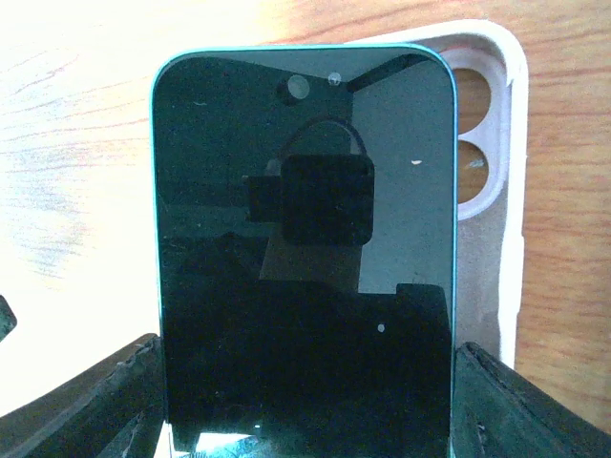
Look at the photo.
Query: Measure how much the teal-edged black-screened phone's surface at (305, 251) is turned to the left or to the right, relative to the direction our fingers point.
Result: 1° to the left.
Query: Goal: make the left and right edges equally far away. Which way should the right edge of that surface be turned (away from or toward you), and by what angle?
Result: Turn it 2° away from me.
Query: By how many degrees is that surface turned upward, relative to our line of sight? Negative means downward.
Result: -8
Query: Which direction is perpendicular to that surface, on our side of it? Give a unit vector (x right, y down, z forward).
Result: [-0.03, 0.07, -1.00]
